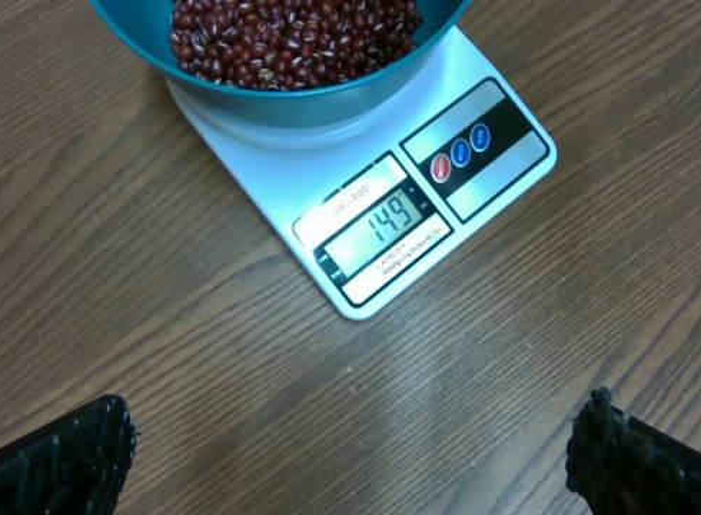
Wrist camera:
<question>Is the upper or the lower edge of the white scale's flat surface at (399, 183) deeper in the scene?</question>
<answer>Upper</answer>
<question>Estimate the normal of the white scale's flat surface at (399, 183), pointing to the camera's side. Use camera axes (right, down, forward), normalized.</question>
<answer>[0.04, -0.12, -0.99]</answer>
